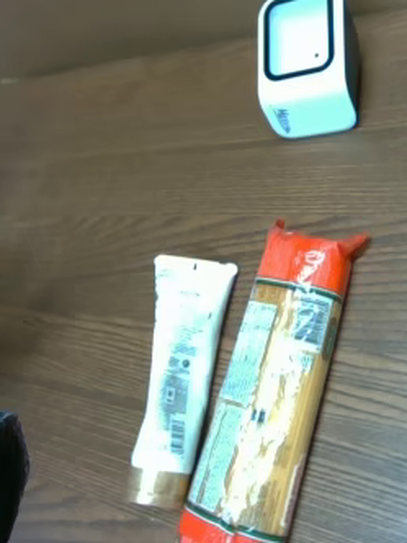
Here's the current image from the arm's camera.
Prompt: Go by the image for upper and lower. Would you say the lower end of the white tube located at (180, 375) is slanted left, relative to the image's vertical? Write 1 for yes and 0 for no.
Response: 1

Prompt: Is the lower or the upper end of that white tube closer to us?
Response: the lower end

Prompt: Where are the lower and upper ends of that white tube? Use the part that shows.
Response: (159, 506) and (199, 258)

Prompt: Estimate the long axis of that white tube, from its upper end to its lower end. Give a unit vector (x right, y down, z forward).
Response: x=-0.14, y=0.92, z=-0.36

